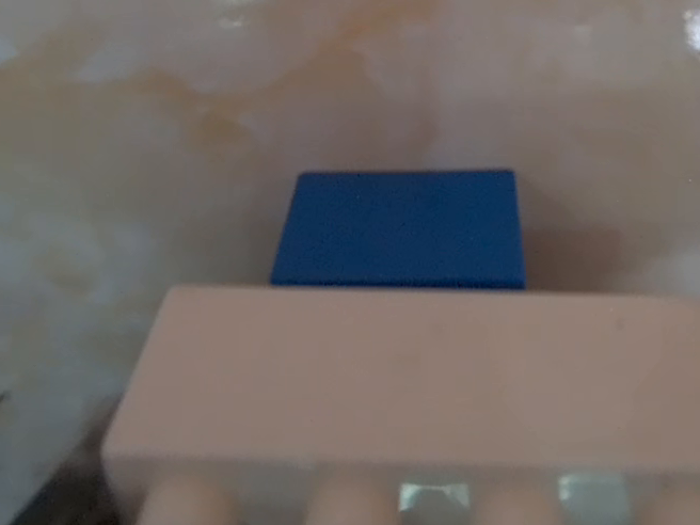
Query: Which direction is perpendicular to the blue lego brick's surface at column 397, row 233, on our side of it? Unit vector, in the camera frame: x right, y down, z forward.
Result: [-0.08, -0.70, -0.71]
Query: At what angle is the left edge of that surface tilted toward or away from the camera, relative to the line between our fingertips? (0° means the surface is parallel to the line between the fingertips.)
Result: 2 degrees away.
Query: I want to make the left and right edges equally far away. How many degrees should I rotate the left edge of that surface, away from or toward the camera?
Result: Turn it 4 degrees toward the camera.
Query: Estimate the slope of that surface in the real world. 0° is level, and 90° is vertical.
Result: 88 degrees.
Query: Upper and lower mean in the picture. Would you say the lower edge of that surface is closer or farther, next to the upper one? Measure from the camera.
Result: Closer.
